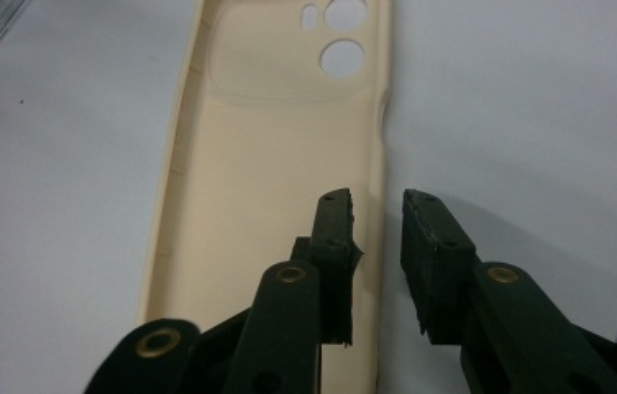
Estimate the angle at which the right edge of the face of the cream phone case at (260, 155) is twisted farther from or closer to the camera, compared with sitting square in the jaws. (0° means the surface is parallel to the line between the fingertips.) 14 degrees closer
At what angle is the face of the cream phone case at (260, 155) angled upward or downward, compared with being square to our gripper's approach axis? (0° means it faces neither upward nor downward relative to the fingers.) 31 degrees up
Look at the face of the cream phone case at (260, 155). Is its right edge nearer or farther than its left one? nearer
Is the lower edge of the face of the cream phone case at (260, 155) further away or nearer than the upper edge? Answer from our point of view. nearer
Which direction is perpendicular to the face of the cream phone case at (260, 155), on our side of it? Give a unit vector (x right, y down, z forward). [-0.33, -0.23, -0.92]
